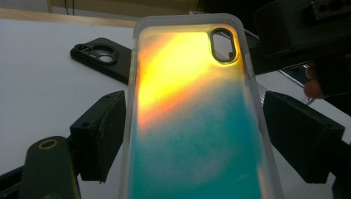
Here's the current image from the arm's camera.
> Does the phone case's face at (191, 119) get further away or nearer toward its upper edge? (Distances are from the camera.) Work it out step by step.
Normal (right, down, forward): x=-0.07, y=-0.35, z=-0.93
Result: Further away.
